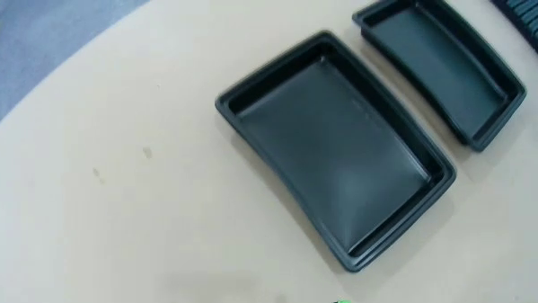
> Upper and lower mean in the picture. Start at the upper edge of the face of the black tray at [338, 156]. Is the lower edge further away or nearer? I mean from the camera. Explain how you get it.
Normal (right, down, forward): x=0.00, y=-0.34, z=-0.94
Result: Nearer.
